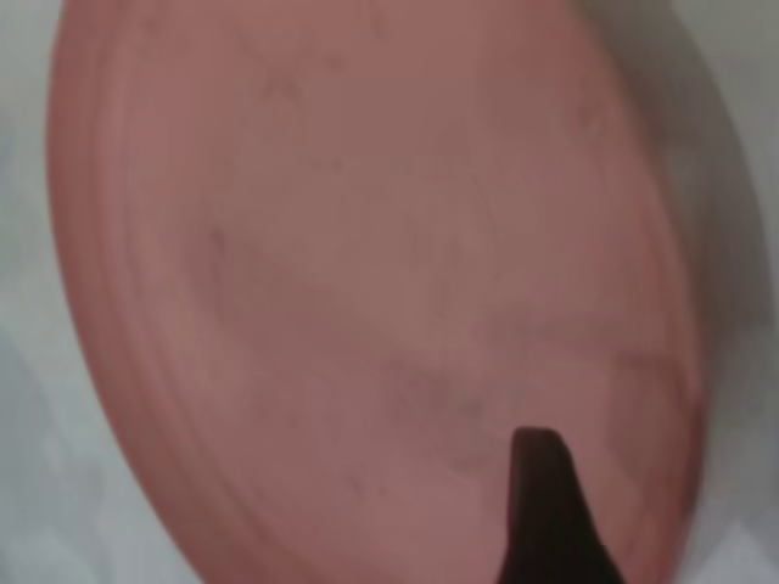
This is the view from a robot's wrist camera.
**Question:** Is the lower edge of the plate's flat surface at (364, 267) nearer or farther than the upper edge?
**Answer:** farther

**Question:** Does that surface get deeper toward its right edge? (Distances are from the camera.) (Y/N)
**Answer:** N

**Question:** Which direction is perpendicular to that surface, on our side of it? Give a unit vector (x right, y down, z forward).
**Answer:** (-0.65, 0.25, -0.72)

